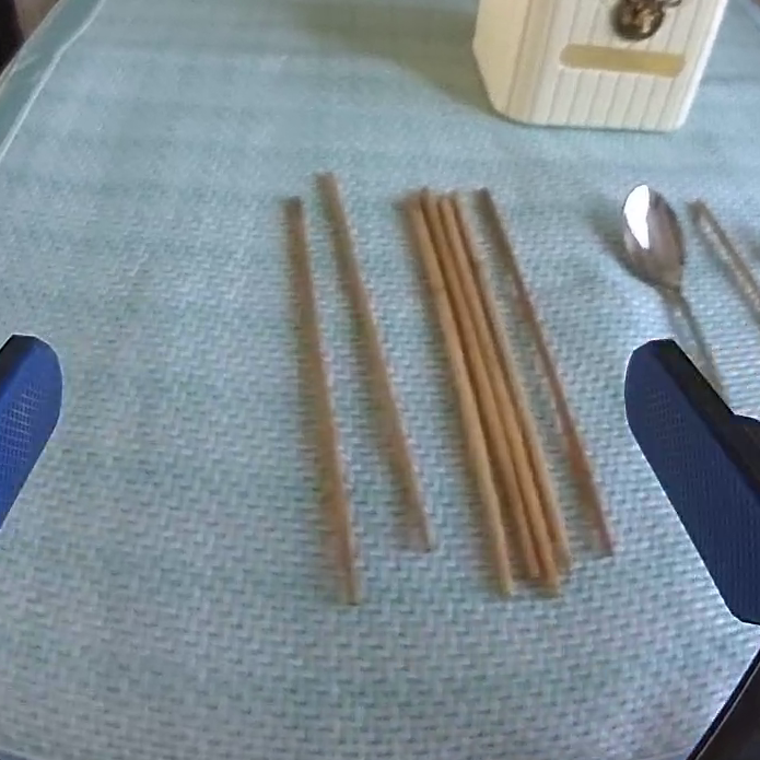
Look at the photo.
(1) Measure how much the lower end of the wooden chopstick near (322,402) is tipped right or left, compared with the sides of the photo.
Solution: Right by 9°.
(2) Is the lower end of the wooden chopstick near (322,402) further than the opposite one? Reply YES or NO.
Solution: NO
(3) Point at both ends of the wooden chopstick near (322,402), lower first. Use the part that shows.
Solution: (355,604) and (292,198)
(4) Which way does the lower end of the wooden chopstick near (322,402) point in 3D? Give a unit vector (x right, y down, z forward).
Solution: [0.18, 0.82, -0.54]
